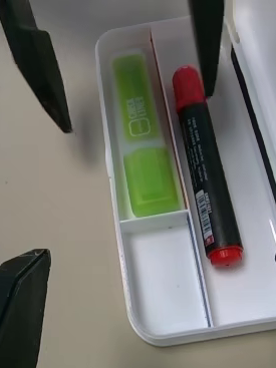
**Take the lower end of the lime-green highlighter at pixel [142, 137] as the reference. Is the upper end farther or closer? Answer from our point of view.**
farther

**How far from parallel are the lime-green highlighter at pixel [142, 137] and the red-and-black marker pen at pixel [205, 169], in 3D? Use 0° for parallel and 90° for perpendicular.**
2°

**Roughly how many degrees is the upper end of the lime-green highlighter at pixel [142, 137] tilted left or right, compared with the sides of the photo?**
11° left

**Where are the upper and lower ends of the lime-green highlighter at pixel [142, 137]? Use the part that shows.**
[126, 55] and [157, 213]

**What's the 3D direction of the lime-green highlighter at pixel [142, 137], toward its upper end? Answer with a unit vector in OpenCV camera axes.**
x=-0.16, y=-0.86, z=0.48

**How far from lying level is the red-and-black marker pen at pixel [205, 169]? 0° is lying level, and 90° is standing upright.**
0°

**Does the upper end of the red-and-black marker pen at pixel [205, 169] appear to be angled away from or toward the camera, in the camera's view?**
away from the camera

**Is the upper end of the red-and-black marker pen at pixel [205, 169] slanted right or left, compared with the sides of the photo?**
left

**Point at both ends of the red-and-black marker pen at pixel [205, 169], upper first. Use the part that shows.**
[183, 67] and [227, 266]

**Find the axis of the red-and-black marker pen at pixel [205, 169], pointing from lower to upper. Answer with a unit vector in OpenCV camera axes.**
x=-0.12, y=-0.86, z=0.49

